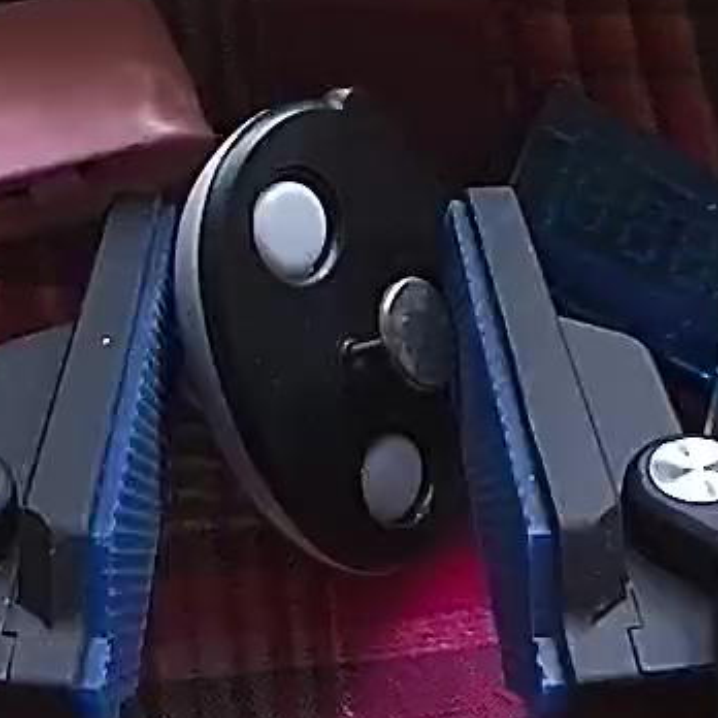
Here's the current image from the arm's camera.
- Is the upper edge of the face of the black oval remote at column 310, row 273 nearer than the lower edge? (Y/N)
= N
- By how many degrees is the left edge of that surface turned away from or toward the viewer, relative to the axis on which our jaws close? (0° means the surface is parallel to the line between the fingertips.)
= Toward by 38 deg
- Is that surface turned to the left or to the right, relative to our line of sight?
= Right
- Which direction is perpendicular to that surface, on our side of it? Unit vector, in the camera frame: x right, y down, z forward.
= x=0.66, y=-0.07, z=-0.75
